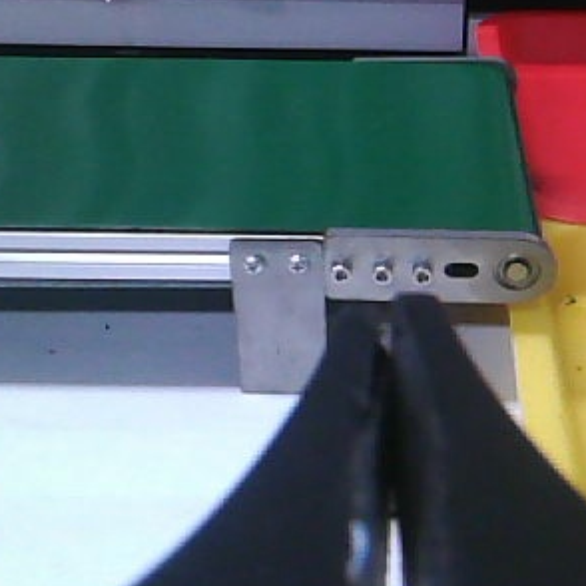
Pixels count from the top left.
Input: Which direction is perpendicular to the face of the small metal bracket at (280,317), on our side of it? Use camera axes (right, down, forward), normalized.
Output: (-0.11, 0.60, -0.79)
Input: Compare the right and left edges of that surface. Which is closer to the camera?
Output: Right.
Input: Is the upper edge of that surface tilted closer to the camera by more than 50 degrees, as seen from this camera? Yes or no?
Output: No.
